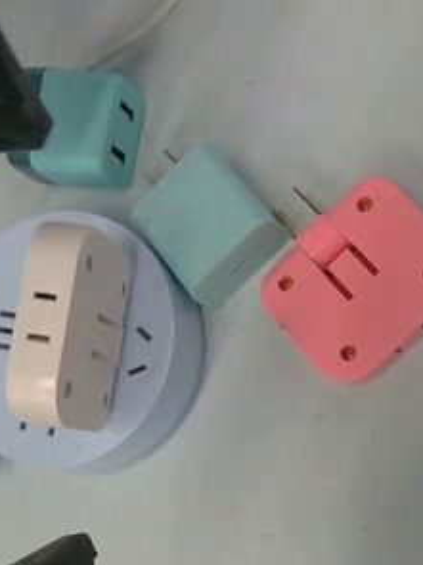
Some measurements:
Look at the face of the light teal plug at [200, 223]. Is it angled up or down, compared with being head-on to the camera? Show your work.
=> Normal (right, down, forward): x=-0.42, y=-0.24, z=-0.87
Result: Up
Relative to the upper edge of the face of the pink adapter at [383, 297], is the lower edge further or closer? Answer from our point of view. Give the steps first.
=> Normal (right, down, forward): x=-0.43, y=-0.24, z=-0.87
Result: Closer
